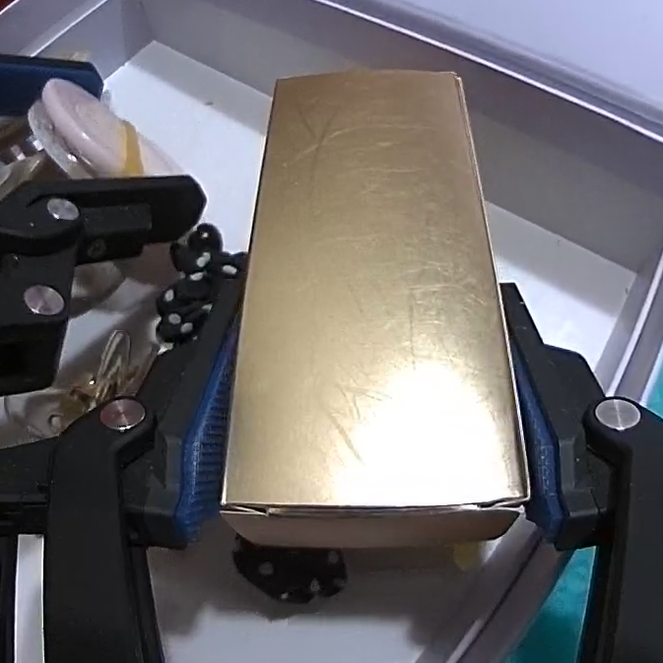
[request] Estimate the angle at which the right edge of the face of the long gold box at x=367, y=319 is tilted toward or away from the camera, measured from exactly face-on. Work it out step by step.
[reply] Normal (right, down, forward): [-0.05, -0.47, -0.88]
Result: 0 degrees
